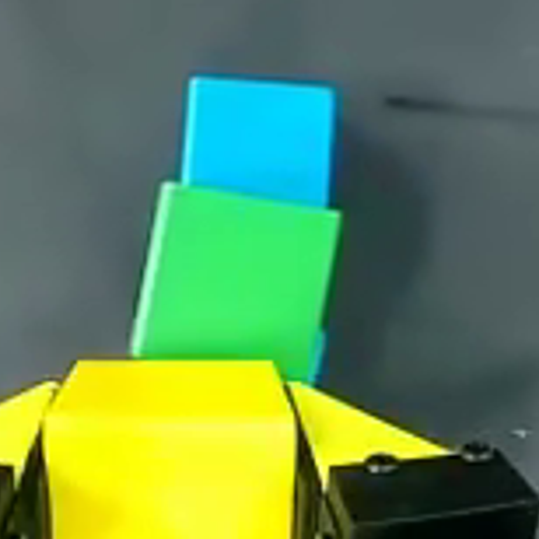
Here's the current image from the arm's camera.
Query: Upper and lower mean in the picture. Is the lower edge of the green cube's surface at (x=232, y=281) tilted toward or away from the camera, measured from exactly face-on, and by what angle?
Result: 8° away from the camera
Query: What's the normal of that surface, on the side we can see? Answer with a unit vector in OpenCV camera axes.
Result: x=0.04, y=0.12, z=-0.99
